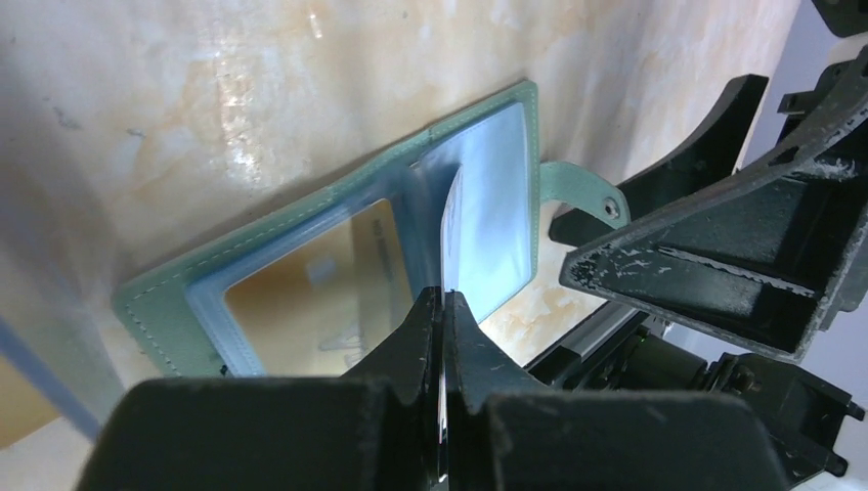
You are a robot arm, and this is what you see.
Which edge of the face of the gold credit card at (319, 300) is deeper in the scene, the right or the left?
Right.

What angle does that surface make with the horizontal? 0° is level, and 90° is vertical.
1 degree.

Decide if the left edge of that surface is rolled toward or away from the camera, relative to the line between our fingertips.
Toward.

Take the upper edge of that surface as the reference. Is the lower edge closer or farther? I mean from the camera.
Farther.

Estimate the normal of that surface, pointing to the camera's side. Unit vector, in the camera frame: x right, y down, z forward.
x=0.69, y=0.35, z=-0.63

